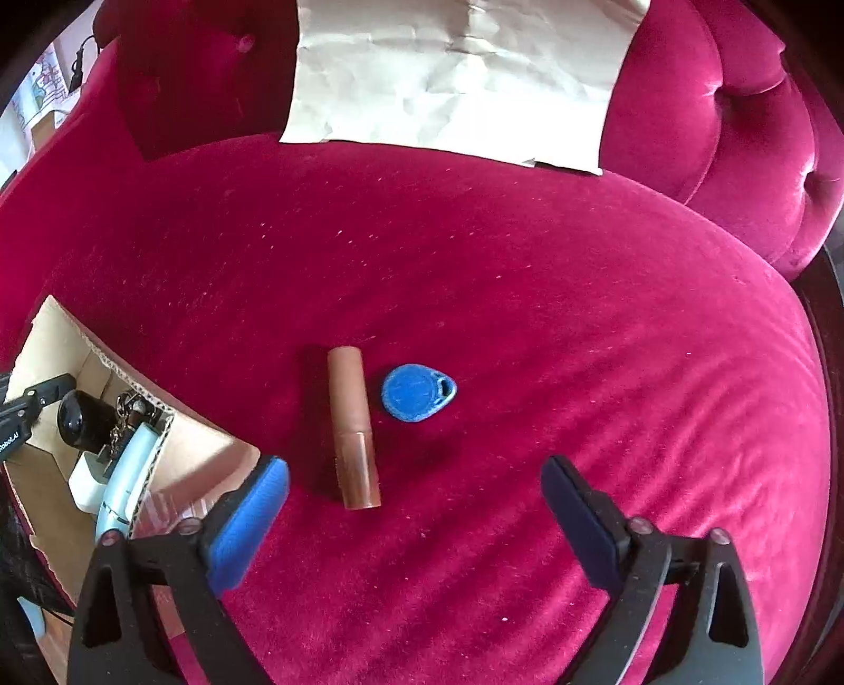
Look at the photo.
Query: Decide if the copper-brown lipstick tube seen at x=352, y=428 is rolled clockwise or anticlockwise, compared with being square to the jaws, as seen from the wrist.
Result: Anticlockwise
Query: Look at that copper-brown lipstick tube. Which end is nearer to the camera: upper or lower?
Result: The lower end
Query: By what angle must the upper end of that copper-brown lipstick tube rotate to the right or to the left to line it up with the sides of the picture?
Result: Turn it 6° to the right
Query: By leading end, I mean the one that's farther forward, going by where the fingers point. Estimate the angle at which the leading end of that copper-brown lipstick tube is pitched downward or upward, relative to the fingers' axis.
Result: 54° upward
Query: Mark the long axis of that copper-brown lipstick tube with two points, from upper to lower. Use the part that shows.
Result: x=345, y=346 and x=363, y=509
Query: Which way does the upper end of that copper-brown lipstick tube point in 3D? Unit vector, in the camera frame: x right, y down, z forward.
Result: [-0.16, -0.90, 0.41]
